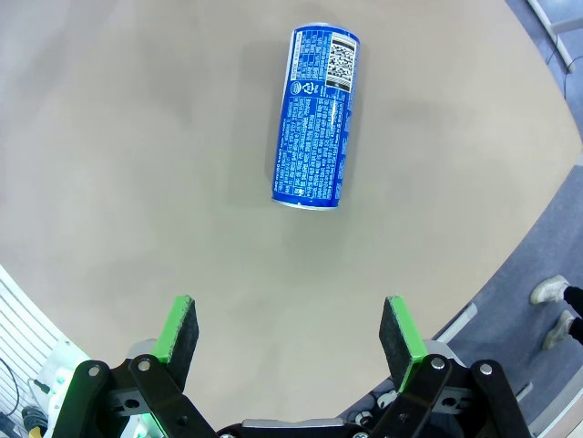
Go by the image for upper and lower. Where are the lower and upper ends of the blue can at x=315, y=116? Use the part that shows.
x=306, y=208 and x=323, y=23

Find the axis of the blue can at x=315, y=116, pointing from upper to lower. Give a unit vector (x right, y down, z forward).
x=-0.09, y=0.98, z=0.19

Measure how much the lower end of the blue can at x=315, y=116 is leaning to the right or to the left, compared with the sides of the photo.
To the left by 5 degrees.

